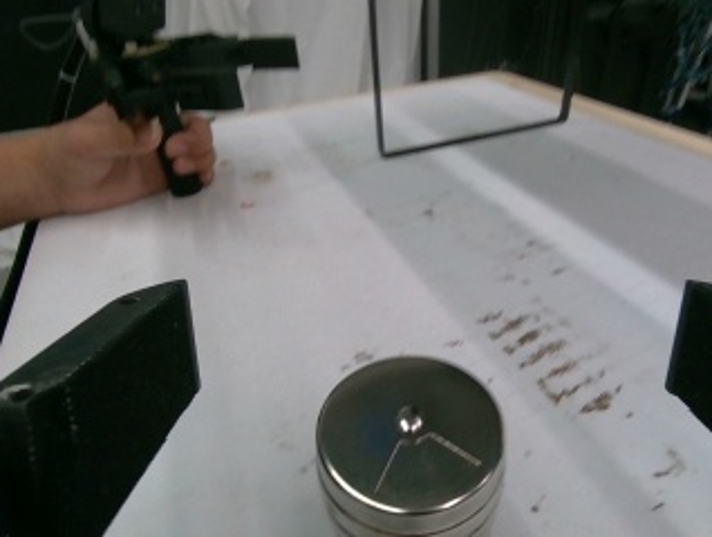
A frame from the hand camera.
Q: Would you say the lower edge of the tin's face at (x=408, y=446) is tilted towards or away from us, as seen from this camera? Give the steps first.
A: Normal (right, down, forward): [-0.10, -0.82, -0.56]
Result: towards us
